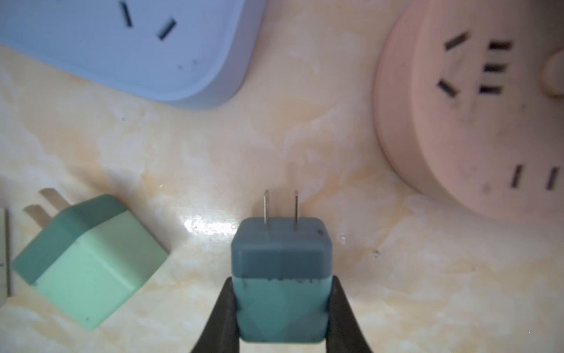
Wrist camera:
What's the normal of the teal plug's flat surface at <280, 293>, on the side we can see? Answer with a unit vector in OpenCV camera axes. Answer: [-0.02, 0.17, -0.98]
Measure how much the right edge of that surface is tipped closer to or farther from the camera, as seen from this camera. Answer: 2 degrees closer to the camera
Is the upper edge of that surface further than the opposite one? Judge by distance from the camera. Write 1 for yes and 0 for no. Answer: 0
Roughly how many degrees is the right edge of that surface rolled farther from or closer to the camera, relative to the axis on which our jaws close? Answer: 2 degrees closer to the camera
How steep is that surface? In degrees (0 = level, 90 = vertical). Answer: 1 degree
